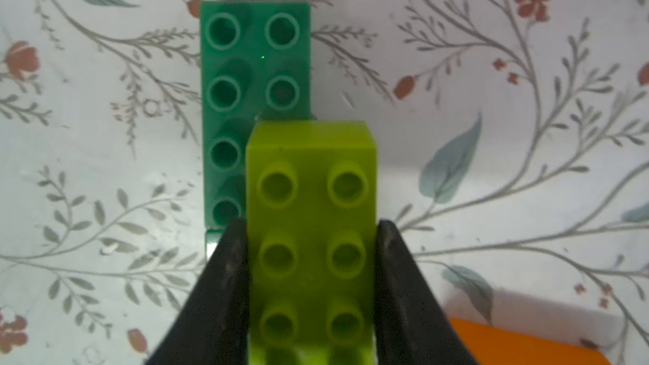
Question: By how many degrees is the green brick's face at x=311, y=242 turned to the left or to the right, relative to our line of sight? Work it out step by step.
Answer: Normal (right, down, forward): (0.04, 0.41, -0.91)
Result: 0 deg.

